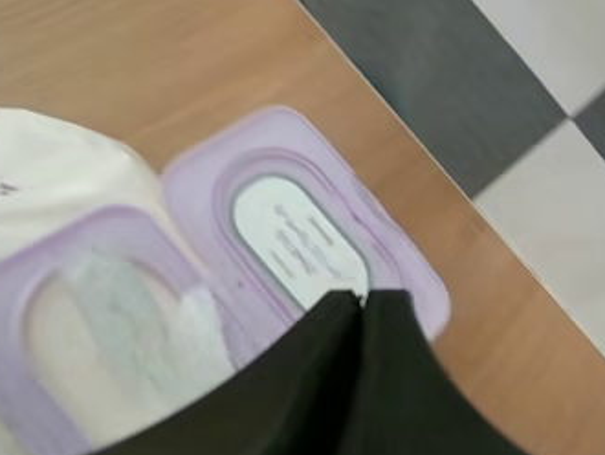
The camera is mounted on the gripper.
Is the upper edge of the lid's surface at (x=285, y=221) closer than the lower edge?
No.
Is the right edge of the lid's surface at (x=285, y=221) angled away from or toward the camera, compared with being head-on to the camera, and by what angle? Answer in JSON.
{"direction": "away", "degrees": 19}
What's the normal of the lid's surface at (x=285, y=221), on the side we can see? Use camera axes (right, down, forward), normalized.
x=0.34, y=-0.24, z=-0.91
